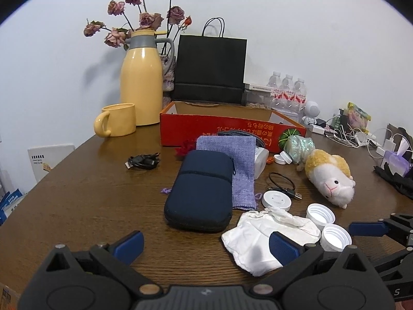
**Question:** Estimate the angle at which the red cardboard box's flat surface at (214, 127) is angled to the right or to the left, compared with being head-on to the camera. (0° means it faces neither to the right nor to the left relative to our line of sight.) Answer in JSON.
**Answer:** {"direction": "right", "degrees": 5}

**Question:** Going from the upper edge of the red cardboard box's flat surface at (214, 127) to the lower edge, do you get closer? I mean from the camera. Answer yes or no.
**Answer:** No.

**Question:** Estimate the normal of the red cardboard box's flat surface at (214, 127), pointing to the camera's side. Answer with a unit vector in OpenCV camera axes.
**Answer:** x=0.04, y=0.44, z=-0.90

